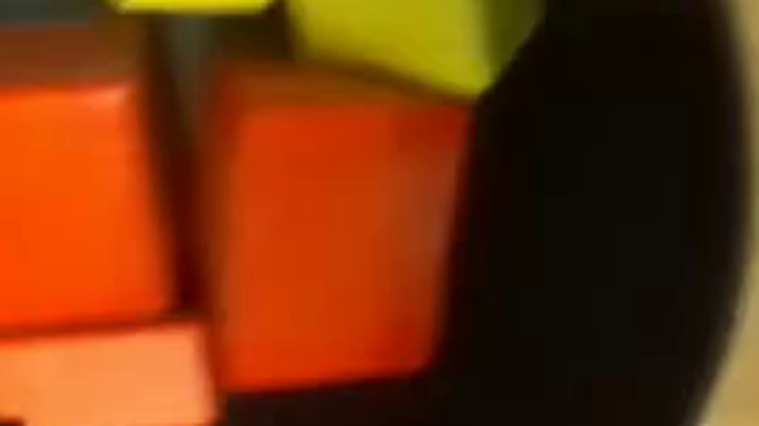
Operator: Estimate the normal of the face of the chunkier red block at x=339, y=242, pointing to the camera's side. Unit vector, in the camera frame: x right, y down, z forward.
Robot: (0.07, 0.40, -0.91)
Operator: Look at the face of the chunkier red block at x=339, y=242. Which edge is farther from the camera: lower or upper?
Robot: The lower edge
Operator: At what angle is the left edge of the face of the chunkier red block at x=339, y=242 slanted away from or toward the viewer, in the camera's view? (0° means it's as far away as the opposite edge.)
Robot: 3° toward the viewer
